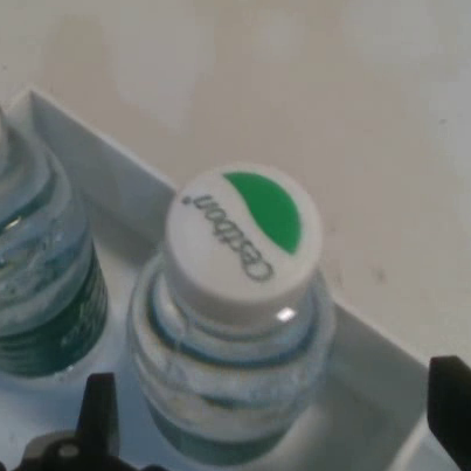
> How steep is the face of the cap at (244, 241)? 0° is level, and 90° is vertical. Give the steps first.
Normal (right, down, forward): x=0.05, y=-0.38, z=-0.93
Up: x=0.08, y=-0.42, z=-0.91
Result: 3 degrees
